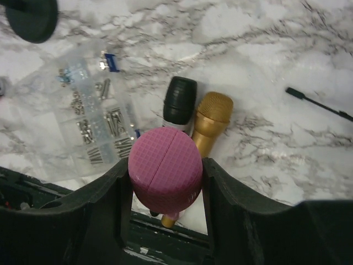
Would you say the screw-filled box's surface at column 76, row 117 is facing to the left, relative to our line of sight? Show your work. Normal (right, down, forward): (-0.37, 0.20, -0.91)
Result: yes
